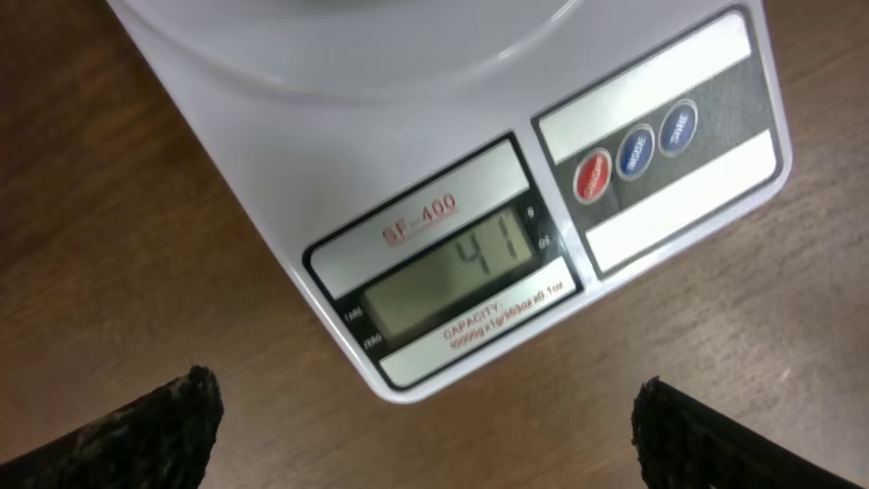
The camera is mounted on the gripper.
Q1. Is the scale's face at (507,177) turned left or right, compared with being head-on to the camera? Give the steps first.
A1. Normal (right, down, forward): x=0.15, y=0.27, z=-0.95
Result: Right.

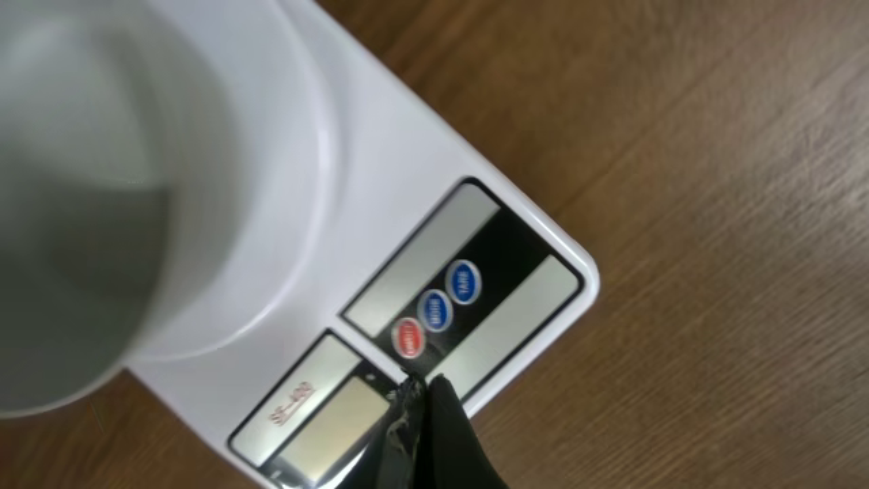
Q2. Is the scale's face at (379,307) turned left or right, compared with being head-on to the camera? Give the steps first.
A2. Normal (right, down, forward): x=-0.08, y=0.21, z=-0.98
Result: Left.

